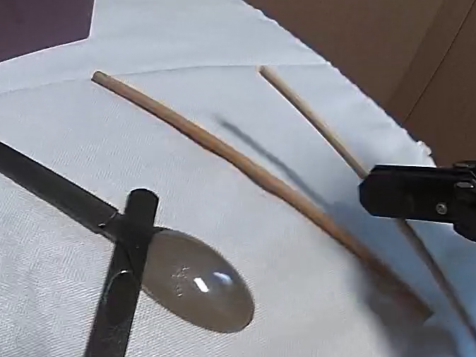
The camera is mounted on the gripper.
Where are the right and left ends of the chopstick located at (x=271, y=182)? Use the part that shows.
(x=430, y=314) and (x=93, y=74)
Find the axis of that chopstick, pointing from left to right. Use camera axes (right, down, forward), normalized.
[0.82, 0.55, -0.14]
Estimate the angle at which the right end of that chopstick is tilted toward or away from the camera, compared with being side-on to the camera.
5 deg toward
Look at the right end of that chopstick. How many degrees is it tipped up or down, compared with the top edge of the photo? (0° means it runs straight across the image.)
36 deg down
